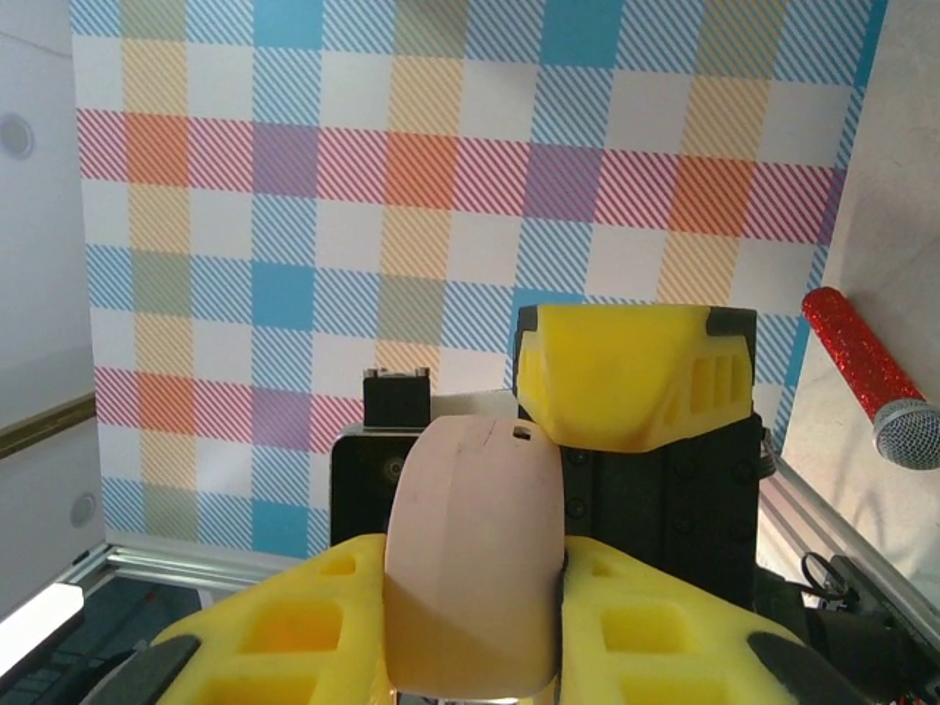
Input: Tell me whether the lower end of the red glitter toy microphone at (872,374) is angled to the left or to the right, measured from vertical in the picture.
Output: Right
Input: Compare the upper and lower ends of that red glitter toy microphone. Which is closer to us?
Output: Lower
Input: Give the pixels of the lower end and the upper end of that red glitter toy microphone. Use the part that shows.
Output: (935,469) and (816,288)
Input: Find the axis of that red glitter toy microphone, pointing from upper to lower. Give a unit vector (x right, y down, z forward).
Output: [-0.20, 0.54, -0.82]
